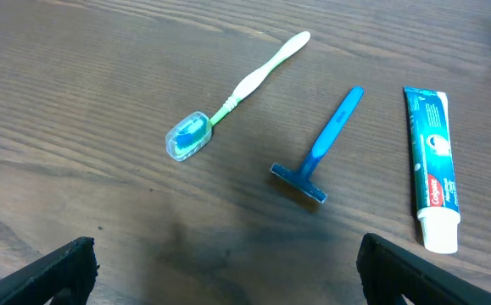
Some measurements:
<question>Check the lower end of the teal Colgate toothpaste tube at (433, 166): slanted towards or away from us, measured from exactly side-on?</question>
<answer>Towards</answer>
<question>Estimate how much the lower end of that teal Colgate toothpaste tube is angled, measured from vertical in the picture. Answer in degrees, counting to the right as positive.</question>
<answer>5</answer>
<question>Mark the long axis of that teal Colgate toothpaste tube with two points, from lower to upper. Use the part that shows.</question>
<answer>(441, 253) and (425, 83)</answer>
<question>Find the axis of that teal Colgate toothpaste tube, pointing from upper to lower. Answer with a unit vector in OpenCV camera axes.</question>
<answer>(-0.28, 0.79, -0.54)</answer>
